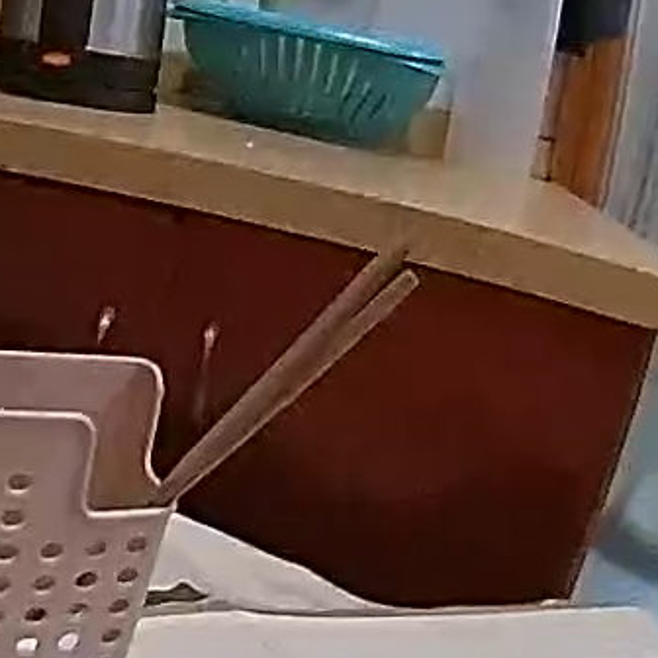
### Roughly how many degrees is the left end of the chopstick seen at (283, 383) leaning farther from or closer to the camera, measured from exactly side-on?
13 degrees farther.

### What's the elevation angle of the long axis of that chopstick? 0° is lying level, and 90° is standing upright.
59 degrees.

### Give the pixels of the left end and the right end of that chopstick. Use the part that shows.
(154, 503) and (407, 259)

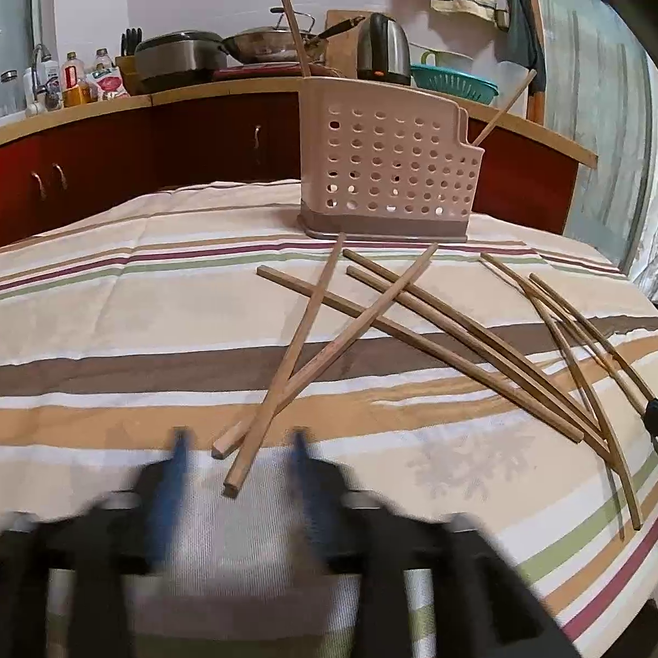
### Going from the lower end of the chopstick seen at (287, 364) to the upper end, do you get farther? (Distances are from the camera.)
Yes.

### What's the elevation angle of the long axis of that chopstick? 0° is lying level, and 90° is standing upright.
0 degrees.

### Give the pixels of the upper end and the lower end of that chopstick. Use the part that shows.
(343, 232) and (227, 494)

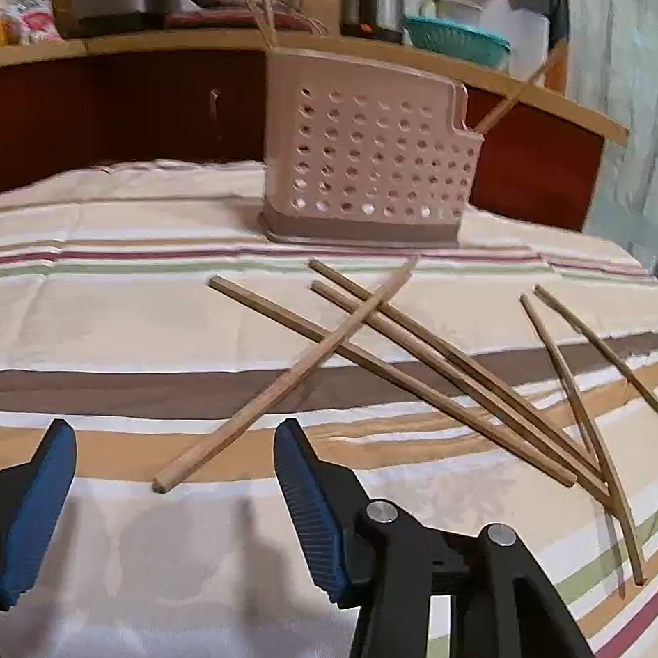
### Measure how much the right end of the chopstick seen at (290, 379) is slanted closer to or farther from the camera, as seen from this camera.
49 degrees farther.

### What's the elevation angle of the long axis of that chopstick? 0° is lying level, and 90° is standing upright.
1 degree.

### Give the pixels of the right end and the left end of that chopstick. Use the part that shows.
(417, 259) and (153, 489)

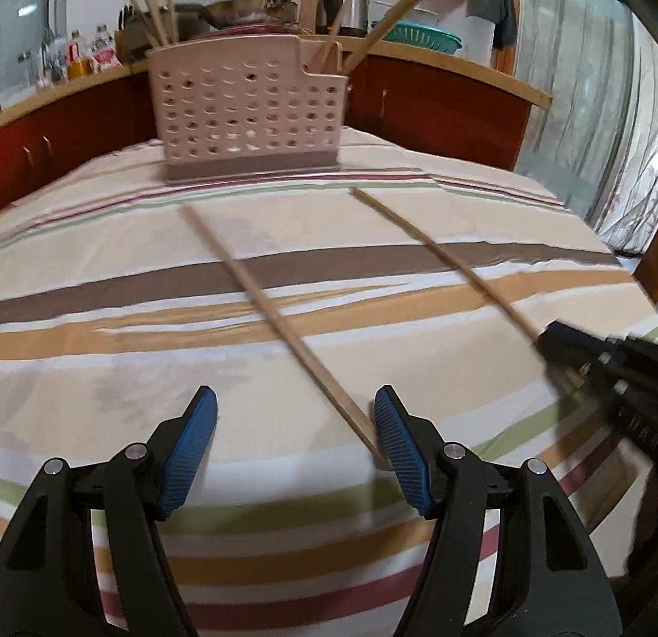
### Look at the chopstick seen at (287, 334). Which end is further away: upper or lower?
Upper.

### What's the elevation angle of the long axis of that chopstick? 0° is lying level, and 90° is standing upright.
0 degrees.

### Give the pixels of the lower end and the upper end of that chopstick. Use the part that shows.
(393, 461) and (184, 203)

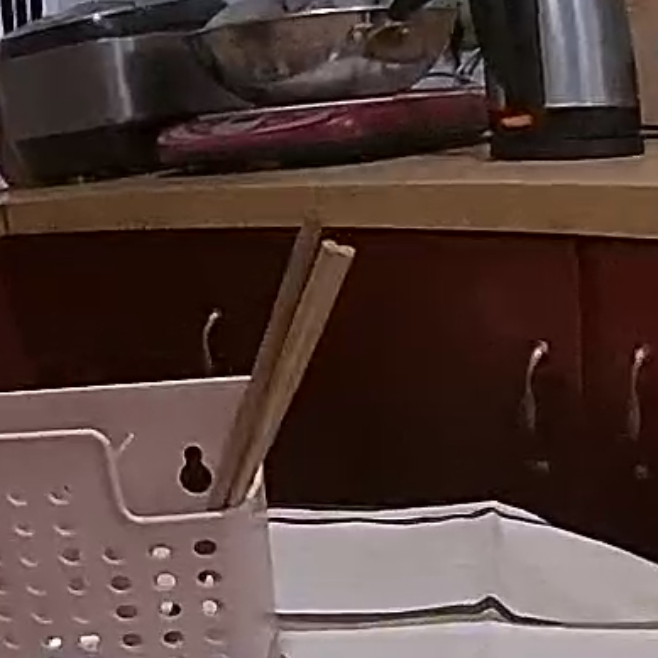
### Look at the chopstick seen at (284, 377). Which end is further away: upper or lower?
Lower.

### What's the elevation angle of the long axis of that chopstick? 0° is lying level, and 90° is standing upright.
57 degrees.

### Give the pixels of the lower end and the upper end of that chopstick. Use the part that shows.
(228, 513) and (340, 243)

